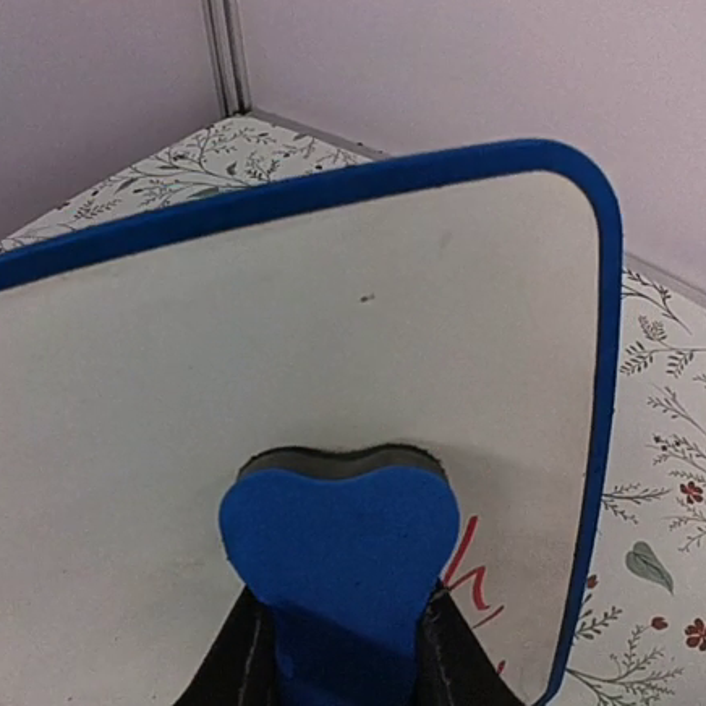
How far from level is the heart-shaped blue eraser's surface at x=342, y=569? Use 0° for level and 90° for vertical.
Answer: 43 degrees
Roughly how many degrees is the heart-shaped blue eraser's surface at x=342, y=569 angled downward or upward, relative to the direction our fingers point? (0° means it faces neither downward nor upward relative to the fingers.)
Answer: 28 degrees upward
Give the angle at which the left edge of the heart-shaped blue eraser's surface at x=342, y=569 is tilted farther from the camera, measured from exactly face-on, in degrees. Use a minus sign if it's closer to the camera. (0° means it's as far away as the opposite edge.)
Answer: 4
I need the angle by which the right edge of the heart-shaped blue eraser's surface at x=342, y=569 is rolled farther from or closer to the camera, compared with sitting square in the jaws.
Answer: 3 degrees closer to the camera
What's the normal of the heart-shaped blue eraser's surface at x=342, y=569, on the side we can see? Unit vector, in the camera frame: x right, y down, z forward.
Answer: (-0.04, 0.02, -1.00)
